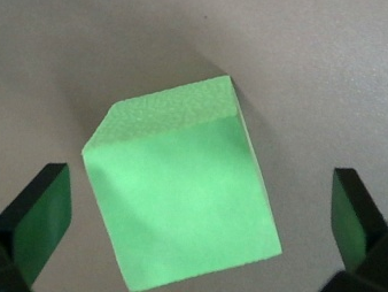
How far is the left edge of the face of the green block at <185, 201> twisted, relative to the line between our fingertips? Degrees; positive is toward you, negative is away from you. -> 3
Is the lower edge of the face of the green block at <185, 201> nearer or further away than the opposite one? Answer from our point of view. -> further away
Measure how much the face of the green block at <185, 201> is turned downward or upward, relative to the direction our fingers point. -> 0 degrees
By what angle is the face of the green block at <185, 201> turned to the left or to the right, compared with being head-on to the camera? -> 3 degrees left
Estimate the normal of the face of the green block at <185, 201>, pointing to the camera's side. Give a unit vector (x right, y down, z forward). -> (-0.03, 0.35, -0.93)
